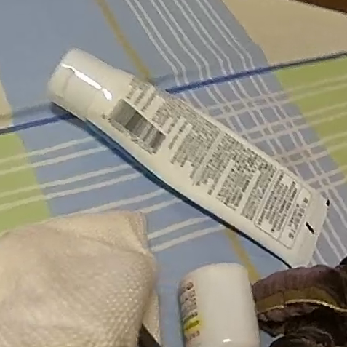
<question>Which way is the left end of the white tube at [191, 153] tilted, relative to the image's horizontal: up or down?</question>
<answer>Up</answer>
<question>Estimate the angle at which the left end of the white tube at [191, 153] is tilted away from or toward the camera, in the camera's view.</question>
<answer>Toward the camera by 6 deg</answer>
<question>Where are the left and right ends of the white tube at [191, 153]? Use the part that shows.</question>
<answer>[55, 69] and [323, 242]</answer>
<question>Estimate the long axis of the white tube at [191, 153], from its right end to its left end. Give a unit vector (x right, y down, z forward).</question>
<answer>[-0.84, -0.53, -0.09]</answer>
